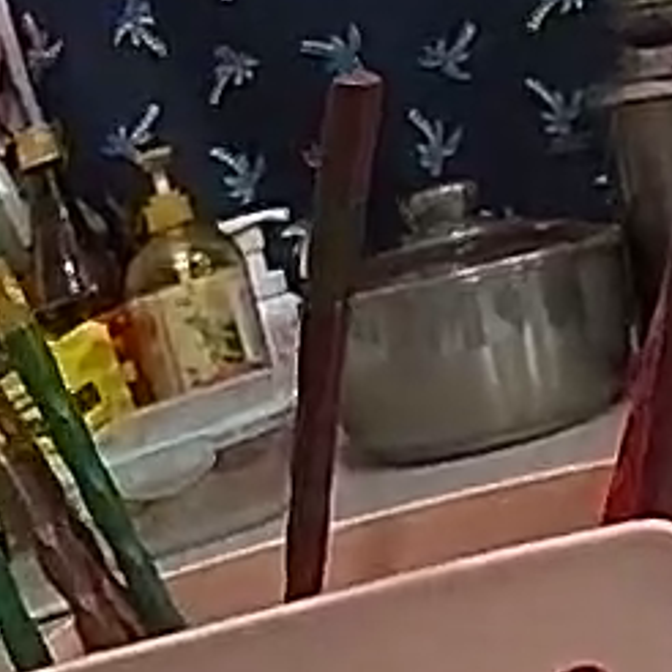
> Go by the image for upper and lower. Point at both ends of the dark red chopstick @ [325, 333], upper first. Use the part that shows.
[360, 72] and [302, 599]
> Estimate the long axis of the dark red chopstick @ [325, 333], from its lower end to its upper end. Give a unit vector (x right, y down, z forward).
[0.06, -0.95, -0.30]
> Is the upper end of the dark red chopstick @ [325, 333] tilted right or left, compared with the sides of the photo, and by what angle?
right by 6 degrees
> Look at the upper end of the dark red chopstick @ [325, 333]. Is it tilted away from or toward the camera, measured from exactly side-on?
toward
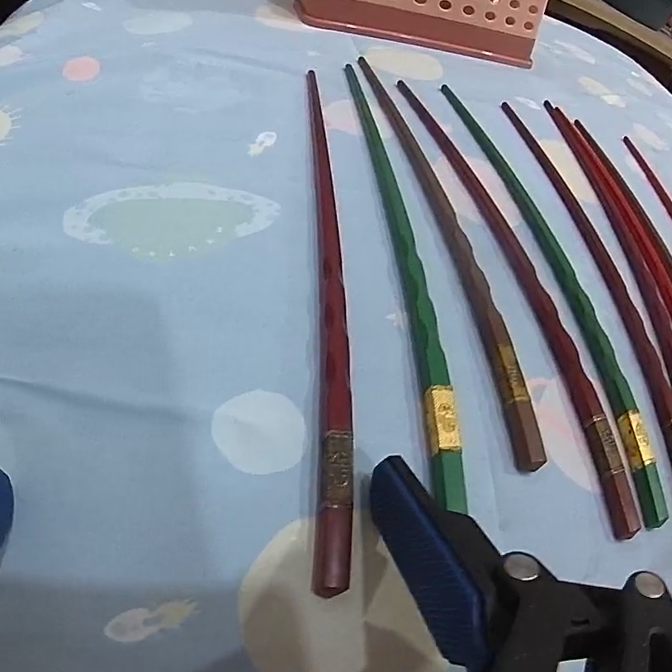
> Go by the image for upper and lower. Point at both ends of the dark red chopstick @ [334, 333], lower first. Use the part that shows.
[330, 597] and [309, 70]
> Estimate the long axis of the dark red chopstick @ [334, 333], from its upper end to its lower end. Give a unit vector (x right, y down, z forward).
[0.04, 0.81, -0.58]
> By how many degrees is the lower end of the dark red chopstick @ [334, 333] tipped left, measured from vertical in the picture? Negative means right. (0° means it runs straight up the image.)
-2
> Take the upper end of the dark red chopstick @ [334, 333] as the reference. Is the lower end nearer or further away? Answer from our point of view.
nearer
